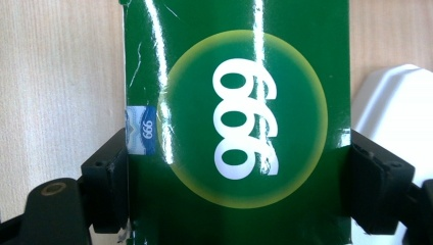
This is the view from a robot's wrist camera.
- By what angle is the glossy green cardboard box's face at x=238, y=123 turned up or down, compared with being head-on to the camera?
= down by 2°
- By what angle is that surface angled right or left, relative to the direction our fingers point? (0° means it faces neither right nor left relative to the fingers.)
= right by 1°
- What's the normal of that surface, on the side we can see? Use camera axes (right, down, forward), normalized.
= x=0.02, y=0.04, z=-1.00
